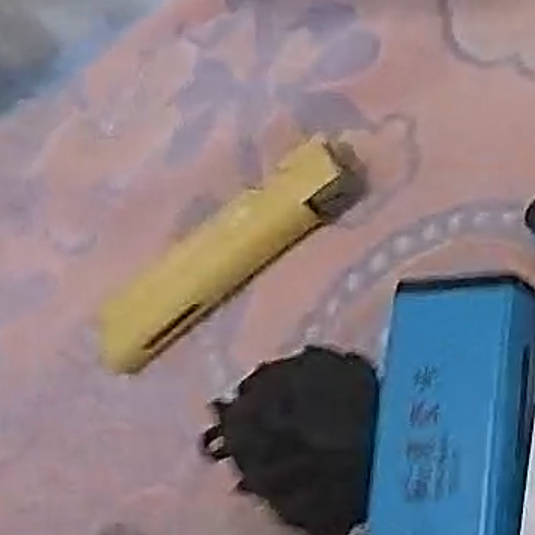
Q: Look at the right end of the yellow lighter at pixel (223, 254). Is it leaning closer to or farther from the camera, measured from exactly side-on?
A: closer
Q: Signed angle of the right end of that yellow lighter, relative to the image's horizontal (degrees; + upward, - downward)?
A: 39
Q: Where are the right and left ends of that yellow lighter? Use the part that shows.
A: (351, 155) and (100, 358)
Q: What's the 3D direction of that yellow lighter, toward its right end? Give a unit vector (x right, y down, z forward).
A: x=0.78, y=-0.59, z=-0.21
